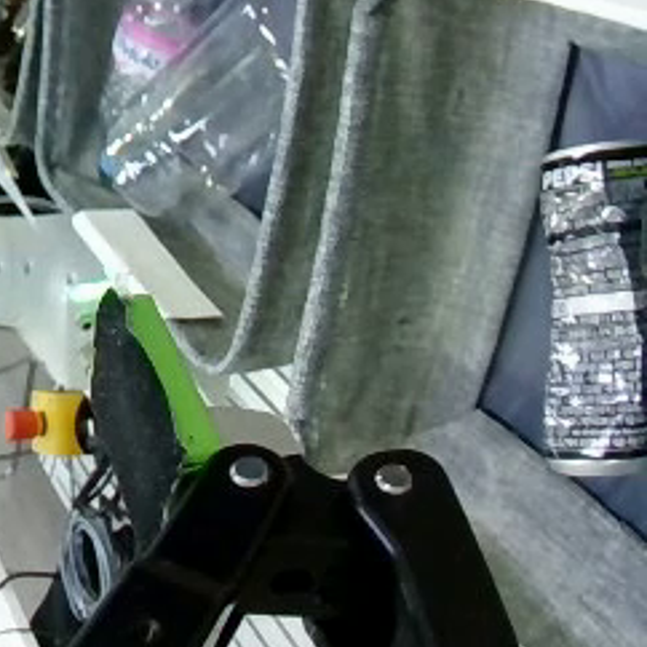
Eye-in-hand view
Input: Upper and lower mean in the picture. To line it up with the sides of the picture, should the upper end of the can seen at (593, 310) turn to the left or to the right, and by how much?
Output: turn it 3 degrees to the left
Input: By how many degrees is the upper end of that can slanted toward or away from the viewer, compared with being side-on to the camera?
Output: 16 degrees toward the viewer
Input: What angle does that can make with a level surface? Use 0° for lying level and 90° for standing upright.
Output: 7 degrees
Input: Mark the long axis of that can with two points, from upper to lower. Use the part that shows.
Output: (596, 145) and (576, 474)
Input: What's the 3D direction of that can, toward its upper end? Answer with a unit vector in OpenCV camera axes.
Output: (-0.02, -0.96, -0.28)
